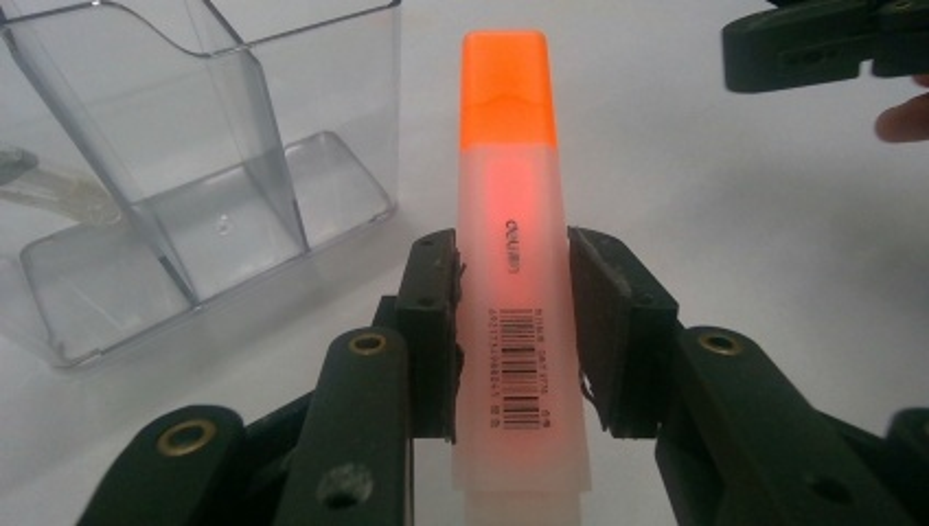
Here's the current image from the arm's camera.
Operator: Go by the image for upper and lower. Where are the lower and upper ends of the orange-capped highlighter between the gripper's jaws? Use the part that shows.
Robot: x=524, y=525 and x=506, y=29
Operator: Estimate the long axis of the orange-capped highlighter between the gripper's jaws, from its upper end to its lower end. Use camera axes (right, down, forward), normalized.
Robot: x=0.00, y=0.93, z=-0.37
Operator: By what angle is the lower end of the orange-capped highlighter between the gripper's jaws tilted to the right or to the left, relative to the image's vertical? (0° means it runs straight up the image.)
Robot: To the right by 2 deg
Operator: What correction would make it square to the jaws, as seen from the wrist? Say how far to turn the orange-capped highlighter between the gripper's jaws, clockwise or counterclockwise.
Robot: 0 deg
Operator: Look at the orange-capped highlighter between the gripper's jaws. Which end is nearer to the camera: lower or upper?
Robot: The lower end
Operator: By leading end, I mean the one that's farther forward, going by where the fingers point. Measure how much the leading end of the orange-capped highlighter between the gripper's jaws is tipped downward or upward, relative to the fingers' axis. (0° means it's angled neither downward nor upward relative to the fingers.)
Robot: Upward by 51 deg
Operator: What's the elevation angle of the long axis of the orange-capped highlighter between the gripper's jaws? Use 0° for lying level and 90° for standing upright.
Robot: 13 deg
